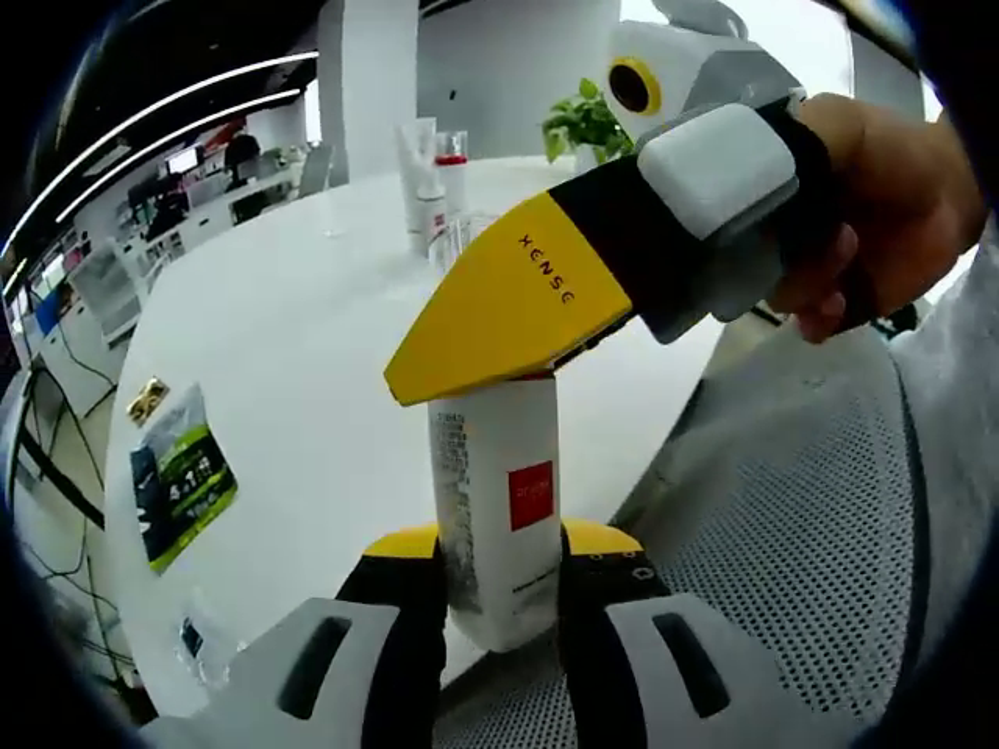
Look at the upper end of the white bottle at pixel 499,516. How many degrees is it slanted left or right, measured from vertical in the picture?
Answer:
Left by 5°.
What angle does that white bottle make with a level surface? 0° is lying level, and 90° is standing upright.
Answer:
49°.
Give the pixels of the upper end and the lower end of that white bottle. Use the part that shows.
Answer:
488,378 and 511,651
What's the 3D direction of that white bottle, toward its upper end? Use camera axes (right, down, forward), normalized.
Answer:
[-0.07, -1.00, -0.05]
